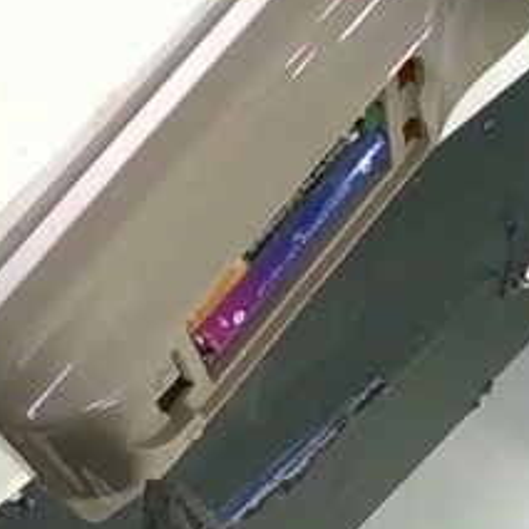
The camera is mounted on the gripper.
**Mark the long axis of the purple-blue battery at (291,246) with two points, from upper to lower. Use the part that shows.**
(383,134) and (203,352)

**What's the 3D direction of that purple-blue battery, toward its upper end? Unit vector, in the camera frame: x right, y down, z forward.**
[0.59, -0.73, 0.34]

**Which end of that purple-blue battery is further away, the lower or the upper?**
the upper end

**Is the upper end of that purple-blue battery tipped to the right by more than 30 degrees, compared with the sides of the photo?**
yes

